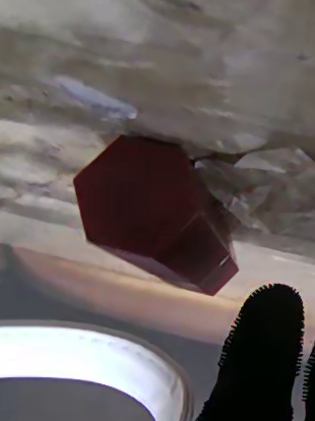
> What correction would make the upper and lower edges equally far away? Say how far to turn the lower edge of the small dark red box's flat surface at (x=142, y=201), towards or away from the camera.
turn it 15° away from the camera
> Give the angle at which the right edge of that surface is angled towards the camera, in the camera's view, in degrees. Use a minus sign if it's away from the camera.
21
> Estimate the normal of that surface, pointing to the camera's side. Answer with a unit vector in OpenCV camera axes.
[-0.32, -0.24, -0.92]
